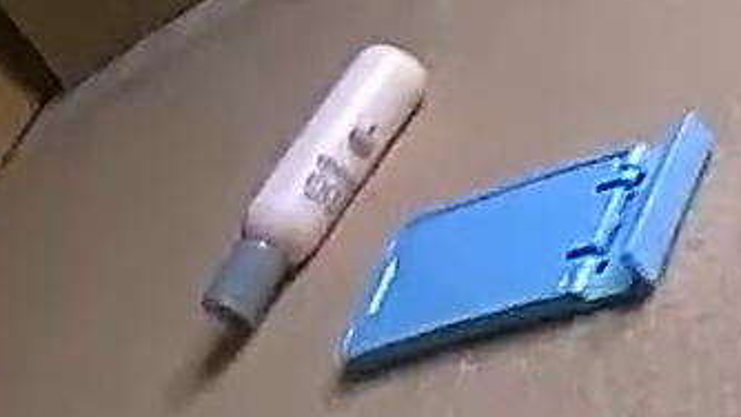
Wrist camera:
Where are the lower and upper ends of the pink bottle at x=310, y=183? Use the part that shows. x=223, y=320 and x=405, y=52
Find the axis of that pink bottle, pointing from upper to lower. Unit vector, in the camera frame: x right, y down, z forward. x=-0.52, y=0.81, z=-0.26
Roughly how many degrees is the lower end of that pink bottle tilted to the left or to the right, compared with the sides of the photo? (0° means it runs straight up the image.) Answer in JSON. {"direction": "left", "degrees": 34}
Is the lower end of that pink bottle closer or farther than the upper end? Closer.
